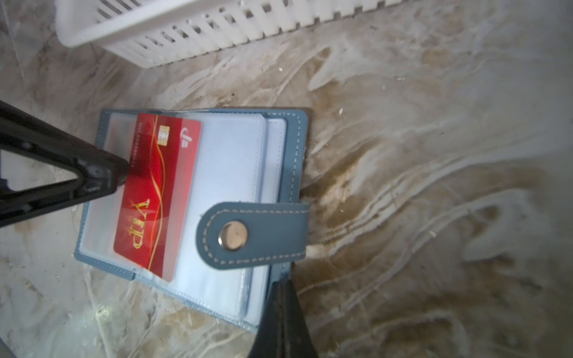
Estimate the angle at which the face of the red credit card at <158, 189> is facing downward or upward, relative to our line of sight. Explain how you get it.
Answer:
Normal (right, down, forward): [-0.33, -0.05, -0.94]
Result: Up by 1 degree.
